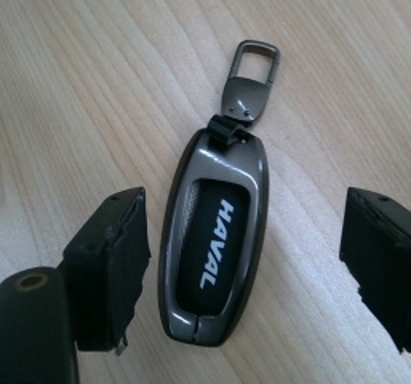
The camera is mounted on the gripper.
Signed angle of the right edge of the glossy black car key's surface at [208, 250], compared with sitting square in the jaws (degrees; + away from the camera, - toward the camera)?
-4
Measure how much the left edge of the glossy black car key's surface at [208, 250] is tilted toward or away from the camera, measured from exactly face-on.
5 deg away.
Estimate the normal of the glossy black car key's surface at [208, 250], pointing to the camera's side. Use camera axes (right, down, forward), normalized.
(-0.09, -0.13, -0.99)
